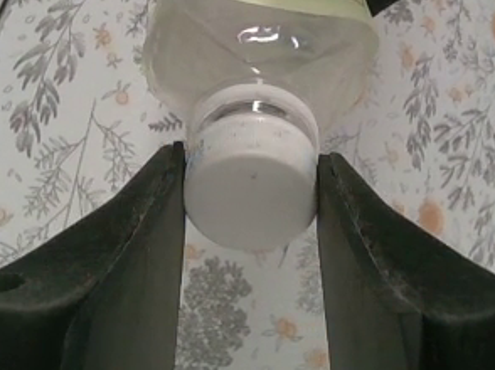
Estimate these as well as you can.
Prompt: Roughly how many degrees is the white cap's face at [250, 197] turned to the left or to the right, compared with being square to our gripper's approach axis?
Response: 0 deg

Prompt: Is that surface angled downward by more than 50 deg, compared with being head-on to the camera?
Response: no

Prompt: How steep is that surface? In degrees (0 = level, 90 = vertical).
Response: 49 deg

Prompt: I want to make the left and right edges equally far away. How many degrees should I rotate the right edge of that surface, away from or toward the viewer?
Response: turn it away from the viewer by 1 deg

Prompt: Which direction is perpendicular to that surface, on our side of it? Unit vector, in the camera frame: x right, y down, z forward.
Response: [-0.02, 0.57, -0.82]

